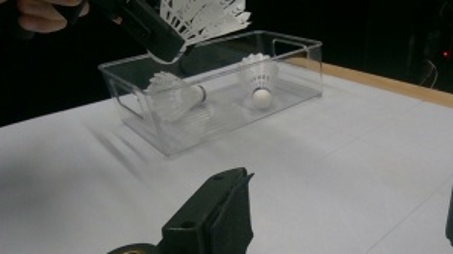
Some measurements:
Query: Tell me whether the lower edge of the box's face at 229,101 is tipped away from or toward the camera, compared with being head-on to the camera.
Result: Away from the camera
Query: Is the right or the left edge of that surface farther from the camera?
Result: The right edge
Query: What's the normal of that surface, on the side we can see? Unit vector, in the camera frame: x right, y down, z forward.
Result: x=0.53, y=0.39, z=-0.76
